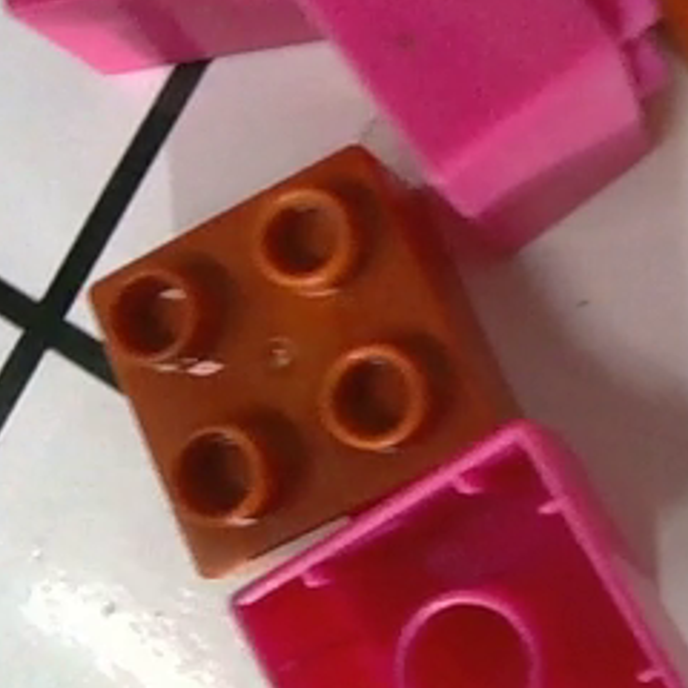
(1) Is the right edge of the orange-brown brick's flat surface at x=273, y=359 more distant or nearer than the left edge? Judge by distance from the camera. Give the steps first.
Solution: Normal (right, down, forward): [-0.34, -0.15, -0.93]
Result: nearer
